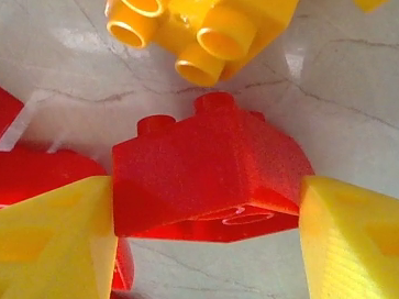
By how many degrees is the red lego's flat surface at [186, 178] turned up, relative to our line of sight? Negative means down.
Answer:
17
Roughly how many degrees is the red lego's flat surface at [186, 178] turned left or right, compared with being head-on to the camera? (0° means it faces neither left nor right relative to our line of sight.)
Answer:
Left by 23 degrees
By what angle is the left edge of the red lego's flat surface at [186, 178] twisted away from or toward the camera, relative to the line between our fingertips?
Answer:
Away from the camera by 20 degrees
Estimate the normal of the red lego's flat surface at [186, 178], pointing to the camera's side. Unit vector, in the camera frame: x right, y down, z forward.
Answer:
x=-0.36, y=-0.32, z=-0.88
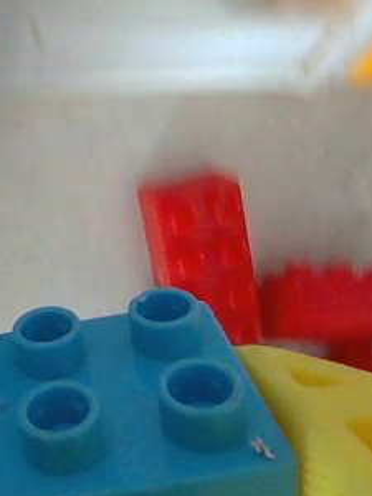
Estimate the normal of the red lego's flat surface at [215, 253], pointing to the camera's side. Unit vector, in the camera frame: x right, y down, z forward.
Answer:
x=0.29, y=0.26, z=-0.92
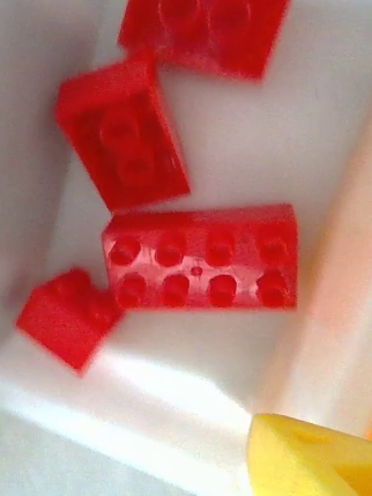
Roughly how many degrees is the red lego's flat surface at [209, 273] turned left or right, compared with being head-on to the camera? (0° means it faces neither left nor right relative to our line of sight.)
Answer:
Left by 2 degrees
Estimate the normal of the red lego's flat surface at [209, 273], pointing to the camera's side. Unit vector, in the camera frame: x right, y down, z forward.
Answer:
x=-0.08, y=0.13, z=-0.99
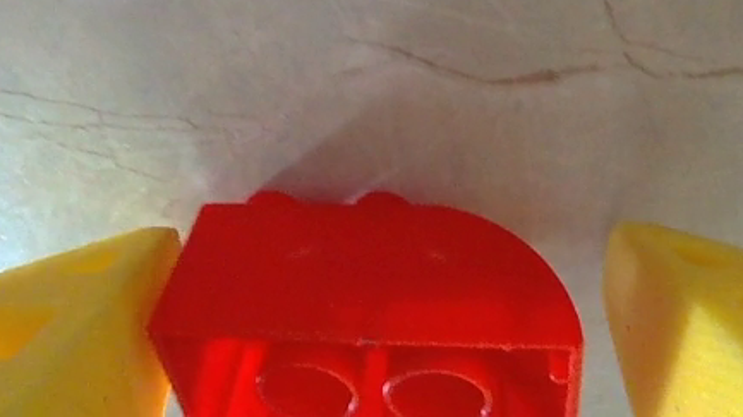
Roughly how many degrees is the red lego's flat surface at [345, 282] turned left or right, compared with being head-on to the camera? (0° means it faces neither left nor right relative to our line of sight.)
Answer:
Left by 4 degrees
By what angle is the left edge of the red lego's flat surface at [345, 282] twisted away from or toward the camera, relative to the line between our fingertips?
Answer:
Away from the camera by 1 degree
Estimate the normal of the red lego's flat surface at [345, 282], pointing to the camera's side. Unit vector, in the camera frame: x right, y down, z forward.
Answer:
x=-0.04, y=-0.74, z=-0.67
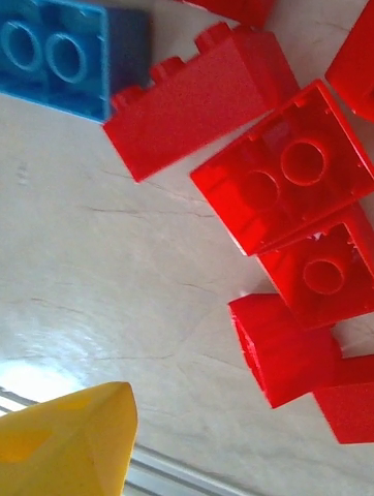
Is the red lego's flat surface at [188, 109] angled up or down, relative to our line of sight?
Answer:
Down
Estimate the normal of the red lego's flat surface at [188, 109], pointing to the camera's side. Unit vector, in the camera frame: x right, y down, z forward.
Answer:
x=-0.46, y=0.45, z=-0.77
